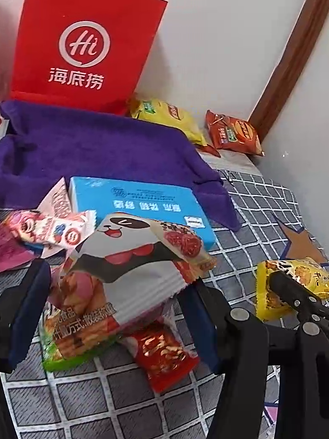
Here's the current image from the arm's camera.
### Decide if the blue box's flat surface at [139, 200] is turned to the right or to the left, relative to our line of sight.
Right

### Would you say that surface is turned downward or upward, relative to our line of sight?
Up

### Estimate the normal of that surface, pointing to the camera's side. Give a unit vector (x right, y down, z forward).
(0.42, -0.62, -0.66)

